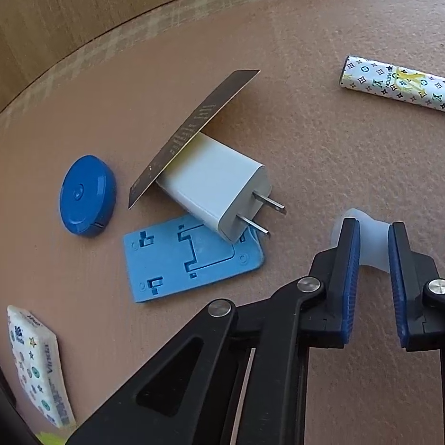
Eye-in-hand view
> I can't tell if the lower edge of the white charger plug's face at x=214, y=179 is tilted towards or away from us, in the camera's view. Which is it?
Towards
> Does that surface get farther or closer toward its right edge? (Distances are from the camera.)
Closer
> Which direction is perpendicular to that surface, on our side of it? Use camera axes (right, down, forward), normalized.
x=-0.35, y=-0.37, z=-0.86
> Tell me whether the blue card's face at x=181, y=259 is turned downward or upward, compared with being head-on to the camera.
Up
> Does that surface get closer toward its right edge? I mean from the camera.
Yes
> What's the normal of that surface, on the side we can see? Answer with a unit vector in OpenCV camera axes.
x=-0.31, y=-0.26, z=-0.91
